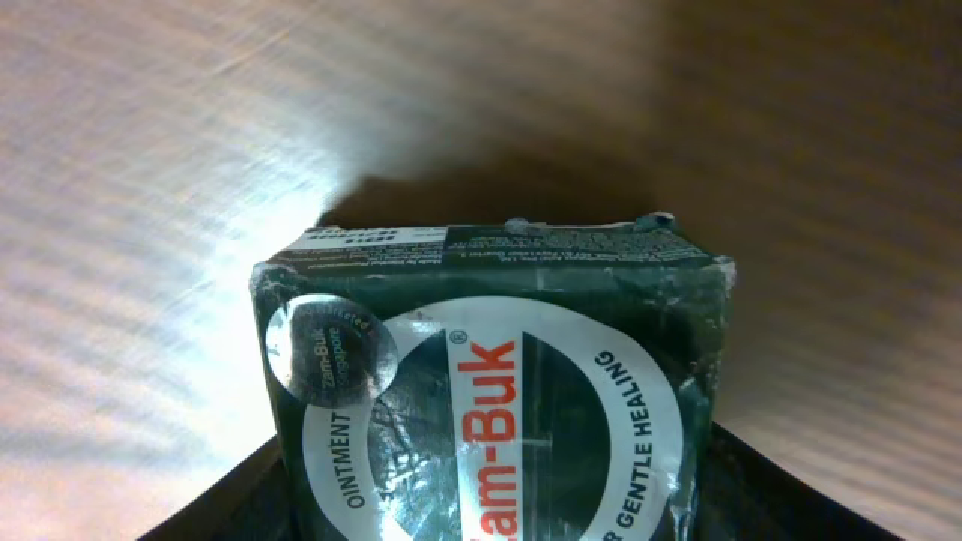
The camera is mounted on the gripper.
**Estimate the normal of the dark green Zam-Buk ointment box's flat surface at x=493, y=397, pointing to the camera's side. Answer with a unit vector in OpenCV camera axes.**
x=-0.03, y=0.28, z=-0.96

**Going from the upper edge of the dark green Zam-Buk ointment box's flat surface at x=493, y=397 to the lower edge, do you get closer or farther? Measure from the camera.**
Farther.

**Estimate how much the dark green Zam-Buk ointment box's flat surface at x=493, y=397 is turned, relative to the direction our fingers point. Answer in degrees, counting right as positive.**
-2

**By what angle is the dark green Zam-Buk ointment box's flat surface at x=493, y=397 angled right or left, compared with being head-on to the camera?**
1 deg left.

